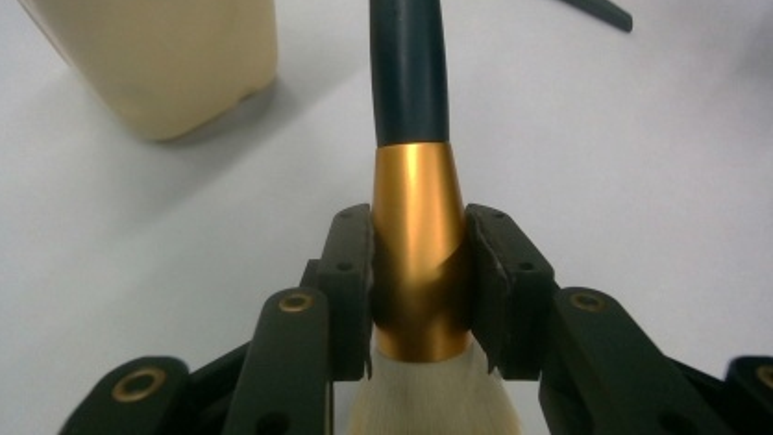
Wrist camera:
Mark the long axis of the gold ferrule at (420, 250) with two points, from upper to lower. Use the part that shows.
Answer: (415, 144) and (424, 361)
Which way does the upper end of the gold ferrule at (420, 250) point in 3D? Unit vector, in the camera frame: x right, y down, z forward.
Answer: (-0.04, -1.00, 0.05)
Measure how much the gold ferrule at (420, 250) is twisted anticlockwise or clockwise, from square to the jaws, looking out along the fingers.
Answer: 2° anticlockwise
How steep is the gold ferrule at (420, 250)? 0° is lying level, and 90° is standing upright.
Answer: 21°
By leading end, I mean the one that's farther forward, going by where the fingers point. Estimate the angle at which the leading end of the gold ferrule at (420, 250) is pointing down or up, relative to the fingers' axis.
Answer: 69° up
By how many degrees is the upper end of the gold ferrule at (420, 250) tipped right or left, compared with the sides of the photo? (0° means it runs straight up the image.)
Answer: 2° left
